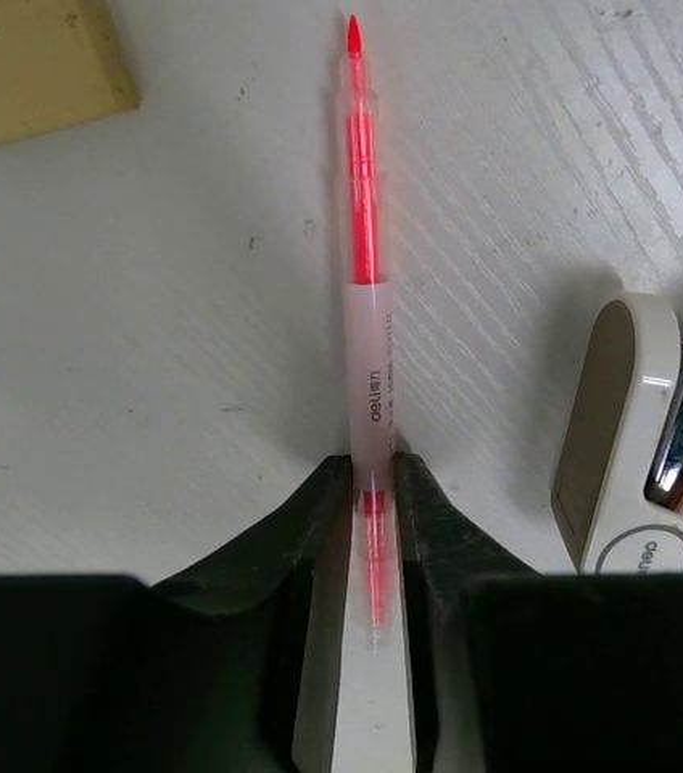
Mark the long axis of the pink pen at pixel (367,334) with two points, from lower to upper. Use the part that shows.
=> (377,627) and (357,16)
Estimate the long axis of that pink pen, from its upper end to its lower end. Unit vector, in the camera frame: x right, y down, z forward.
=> x=0.05, y=0.92, z=0.39
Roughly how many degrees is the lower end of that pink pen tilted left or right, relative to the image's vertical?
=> right by 2°
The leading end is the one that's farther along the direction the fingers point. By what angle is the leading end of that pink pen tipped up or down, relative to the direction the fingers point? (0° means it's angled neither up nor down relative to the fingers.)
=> up by 63°
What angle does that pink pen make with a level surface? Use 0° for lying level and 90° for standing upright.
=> 2°
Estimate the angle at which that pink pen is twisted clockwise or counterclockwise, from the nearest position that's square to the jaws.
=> 0°
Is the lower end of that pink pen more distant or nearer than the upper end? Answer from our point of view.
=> more distant
